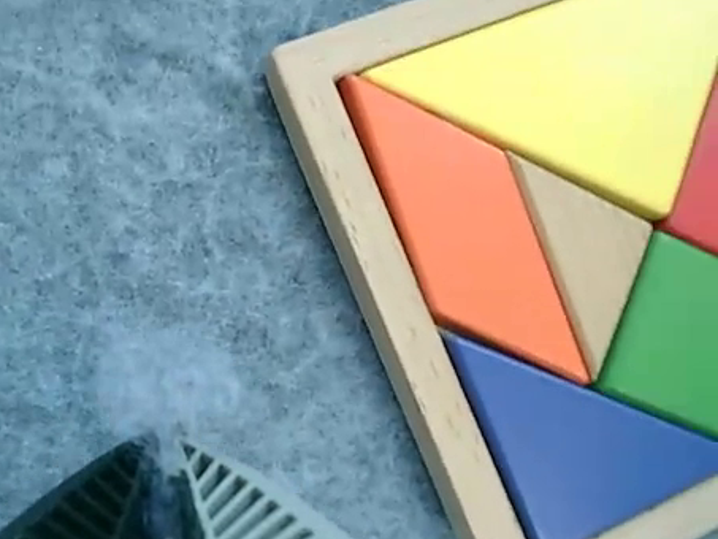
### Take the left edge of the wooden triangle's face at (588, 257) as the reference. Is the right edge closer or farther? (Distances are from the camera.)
farther

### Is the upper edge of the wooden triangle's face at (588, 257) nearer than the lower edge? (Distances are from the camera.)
no

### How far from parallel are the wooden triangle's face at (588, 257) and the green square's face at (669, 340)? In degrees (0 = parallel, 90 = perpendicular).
1 deg

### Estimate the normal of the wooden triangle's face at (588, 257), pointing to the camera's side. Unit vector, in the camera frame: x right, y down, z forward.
x=0.32, y=-0.16, z=-0.93

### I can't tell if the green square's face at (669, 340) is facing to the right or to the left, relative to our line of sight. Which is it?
right

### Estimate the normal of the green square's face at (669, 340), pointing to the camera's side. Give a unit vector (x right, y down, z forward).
x=0.32, y=-0.15, z=-0.94

